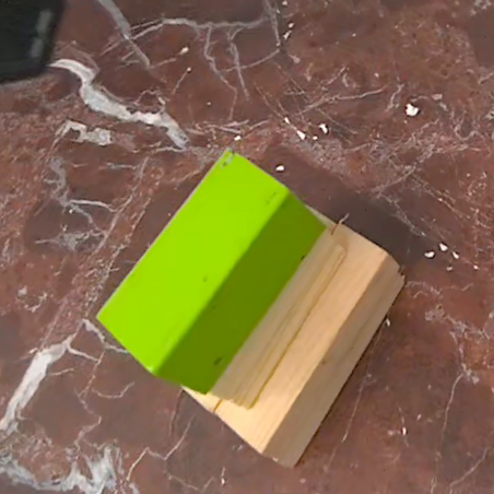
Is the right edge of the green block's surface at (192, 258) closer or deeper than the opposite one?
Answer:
closer
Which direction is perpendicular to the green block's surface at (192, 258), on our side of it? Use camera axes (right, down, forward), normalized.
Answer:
(-0.46, -0.37, -0.81)
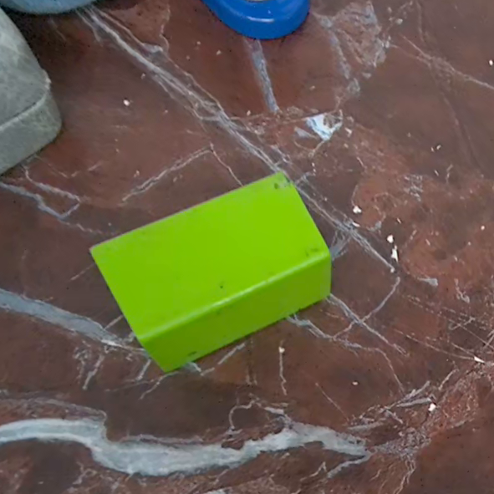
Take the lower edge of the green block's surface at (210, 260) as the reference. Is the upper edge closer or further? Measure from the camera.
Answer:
further
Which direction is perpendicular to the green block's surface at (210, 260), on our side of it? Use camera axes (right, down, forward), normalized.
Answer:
(-0.08, -0.46, -0.89)
